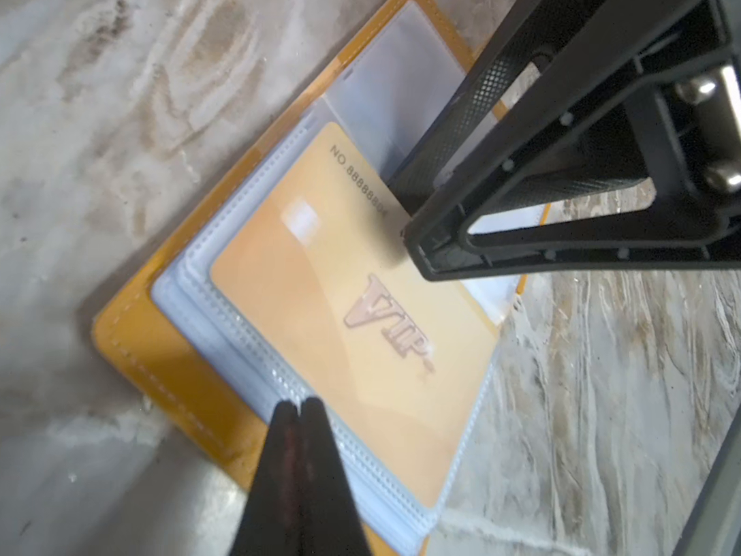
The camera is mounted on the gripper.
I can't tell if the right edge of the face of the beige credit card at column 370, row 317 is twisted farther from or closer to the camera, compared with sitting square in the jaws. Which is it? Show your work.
Normal (right, down, forward): (0.62, -0.06, -0.78)
Line between the fingertips: (0.99, -0.02, 0.16)
Result: farther from the camera

